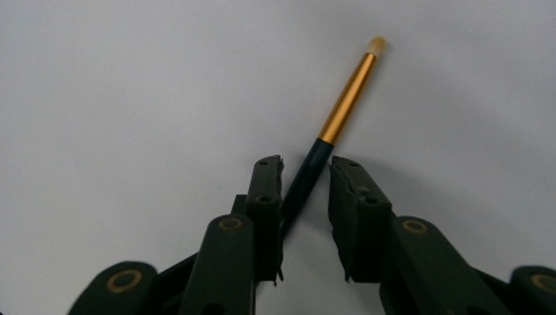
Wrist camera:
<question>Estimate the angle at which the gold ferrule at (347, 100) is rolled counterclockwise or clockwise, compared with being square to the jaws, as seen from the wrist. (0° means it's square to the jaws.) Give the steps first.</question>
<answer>Ends: upper (372, 54); lower (325, 141)
Axis, lower to upper (right, down, forward): [0.46, -0.88, -0.10]
Fingers: [-0.01, -0.31, 0.95]
Result: 27° clockwise.</answer>
